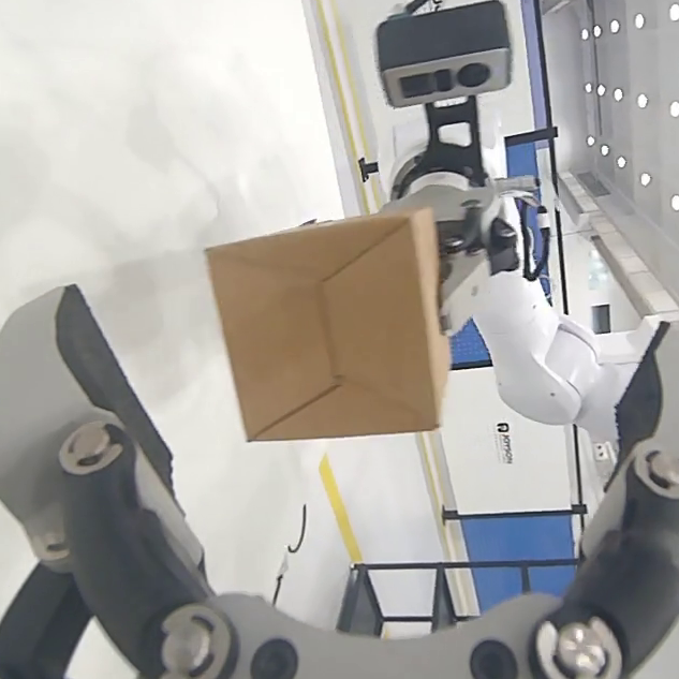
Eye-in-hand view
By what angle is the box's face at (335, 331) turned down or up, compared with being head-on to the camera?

21° down

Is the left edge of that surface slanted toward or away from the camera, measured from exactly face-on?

away

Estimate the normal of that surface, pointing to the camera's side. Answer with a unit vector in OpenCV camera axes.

(-0.28, 0.36, -0.89)

